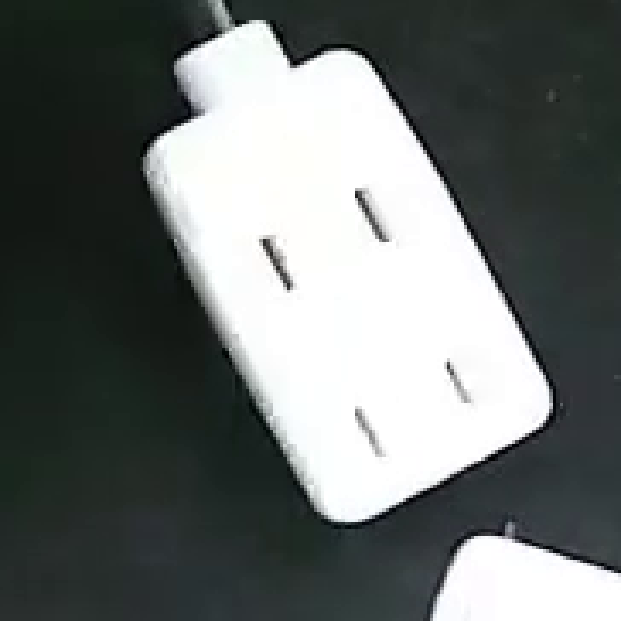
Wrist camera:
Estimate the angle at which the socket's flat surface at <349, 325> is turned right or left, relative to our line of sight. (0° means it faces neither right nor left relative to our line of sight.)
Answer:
Right by 7°.
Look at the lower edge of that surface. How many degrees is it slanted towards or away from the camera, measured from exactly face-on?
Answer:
Away from the camera by 5°.
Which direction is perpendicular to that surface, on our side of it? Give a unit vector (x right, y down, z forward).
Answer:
[0.10, 0.09, -0.99]
